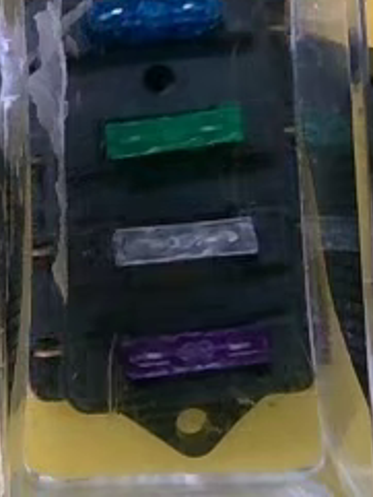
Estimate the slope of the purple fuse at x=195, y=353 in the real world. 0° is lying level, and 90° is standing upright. 4 deg
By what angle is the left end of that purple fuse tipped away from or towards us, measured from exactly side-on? towards by 7 deg
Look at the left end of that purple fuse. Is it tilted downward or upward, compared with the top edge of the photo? down
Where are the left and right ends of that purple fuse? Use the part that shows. x=121, y=363 and x=270, y=341
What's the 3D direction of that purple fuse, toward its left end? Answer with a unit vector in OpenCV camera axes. [-0.98, 0.15, -0.13]
